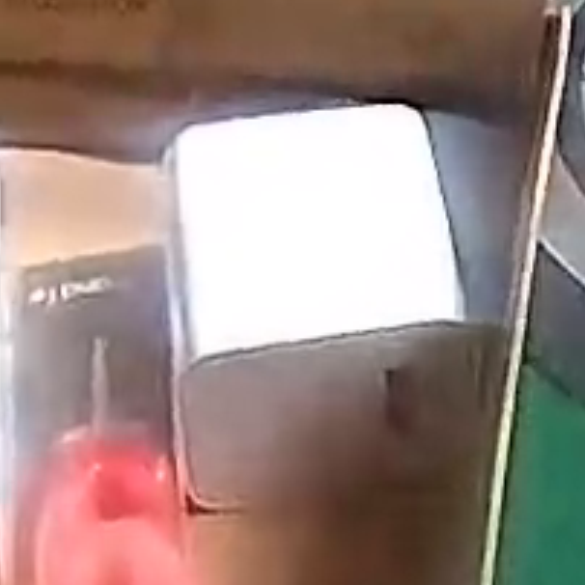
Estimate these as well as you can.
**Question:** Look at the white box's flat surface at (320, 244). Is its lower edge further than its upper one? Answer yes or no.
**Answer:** no

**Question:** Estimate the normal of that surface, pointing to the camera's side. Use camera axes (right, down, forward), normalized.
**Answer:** [-0.04, -0.79, -0.62]

